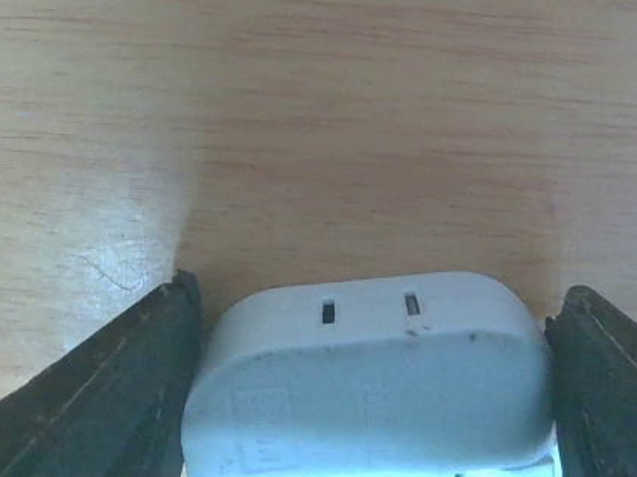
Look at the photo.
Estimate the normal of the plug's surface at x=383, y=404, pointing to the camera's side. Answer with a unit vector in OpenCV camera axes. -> [-0.02, 0.35, -0.94]
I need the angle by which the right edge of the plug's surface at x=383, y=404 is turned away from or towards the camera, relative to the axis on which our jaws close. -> 4° away
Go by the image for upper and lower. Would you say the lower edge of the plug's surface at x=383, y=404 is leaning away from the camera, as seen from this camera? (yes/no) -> yes
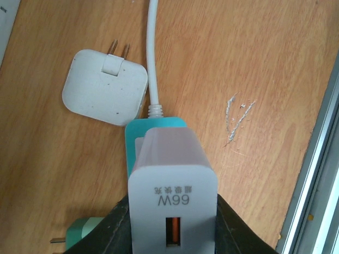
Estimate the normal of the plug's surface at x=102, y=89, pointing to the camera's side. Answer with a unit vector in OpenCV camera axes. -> [0.06, -0.06, -1.00]
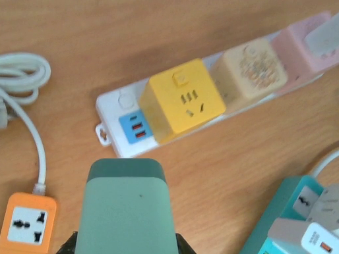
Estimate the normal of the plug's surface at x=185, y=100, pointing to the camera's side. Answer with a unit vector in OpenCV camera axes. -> [0.30, -0.24, -0.92]
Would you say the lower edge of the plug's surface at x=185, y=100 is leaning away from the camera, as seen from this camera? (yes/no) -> no
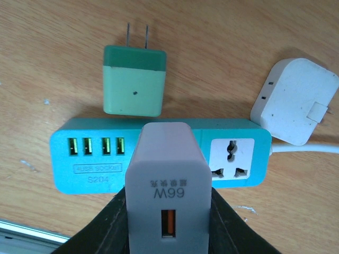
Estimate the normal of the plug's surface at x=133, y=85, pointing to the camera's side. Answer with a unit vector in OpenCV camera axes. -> [0.13, 0.31, -0.94]
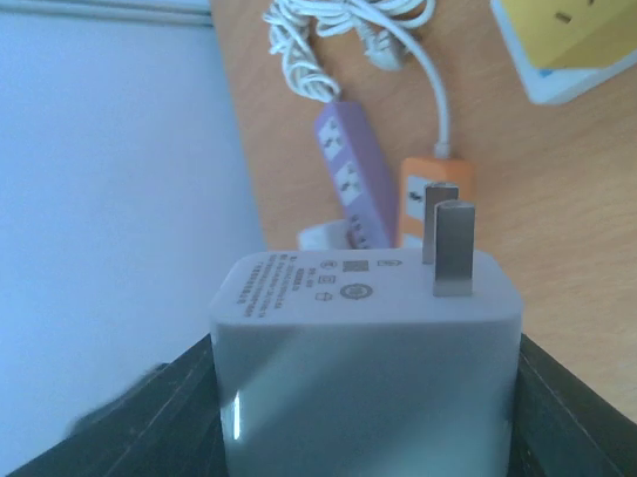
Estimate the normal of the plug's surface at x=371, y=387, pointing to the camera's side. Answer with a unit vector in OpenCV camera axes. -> [-0.09, 0.33, -0.94]
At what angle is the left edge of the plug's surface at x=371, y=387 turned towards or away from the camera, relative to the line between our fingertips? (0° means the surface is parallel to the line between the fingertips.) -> 1° towards
